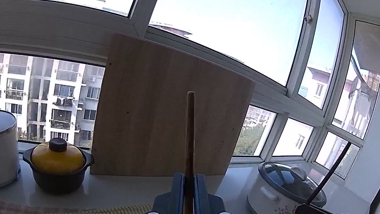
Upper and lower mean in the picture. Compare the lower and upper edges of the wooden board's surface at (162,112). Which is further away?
lower
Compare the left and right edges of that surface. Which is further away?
right
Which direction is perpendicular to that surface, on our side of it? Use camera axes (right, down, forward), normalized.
[0.50, 0.23, -0.84]
